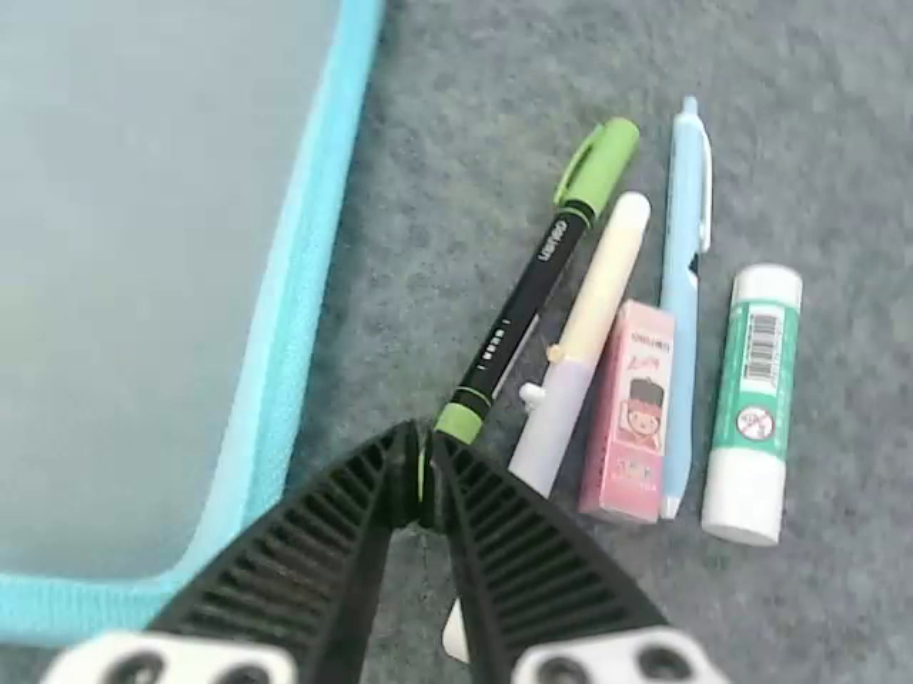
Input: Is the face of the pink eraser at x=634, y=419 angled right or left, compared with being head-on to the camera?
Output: right
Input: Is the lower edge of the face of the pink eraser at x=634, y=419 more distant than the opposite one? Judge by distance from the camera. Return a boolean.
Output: false
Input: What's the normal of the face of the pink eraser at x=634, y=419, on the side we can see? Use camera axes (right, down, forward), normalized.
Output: x=0.20, y=-0.34, z=-0.92
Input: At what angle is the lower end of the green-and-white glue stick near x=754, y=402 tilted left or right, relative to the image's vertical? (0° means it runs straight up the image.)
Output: 7° left
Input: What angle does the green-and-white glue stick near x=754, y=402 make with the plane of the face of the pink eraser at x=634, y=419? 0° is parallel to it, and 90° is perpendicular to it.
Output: 2°
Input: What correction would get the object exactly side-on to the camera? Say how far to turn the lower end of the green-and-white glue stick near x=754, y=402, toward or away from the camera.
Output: turn it 22° away from the camera
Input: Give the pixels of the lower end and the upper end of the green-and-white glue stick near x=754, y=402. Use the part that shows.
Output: x=738, y=542 and x=771, y=264
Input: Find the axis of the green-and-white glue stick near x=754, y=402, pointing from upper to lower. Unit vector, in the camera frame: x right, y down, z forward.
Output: x=-0.27, y=0.90, z=-0.35
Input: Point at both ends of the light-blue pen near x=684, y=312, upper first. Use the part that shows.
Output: x=693, y=97 and x=675, y=519
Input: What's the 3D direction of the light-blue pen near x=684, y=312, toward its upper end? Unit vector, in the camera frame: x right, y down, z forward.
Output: x=0.18, y=-0.89, z=0.42
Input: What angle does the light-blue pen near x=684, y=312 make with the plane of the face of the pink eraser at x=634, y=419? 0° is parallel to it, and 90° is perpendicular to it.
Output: 3°
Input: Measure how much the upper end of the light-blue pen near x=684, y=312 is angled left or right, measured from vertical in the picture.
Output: 2° right
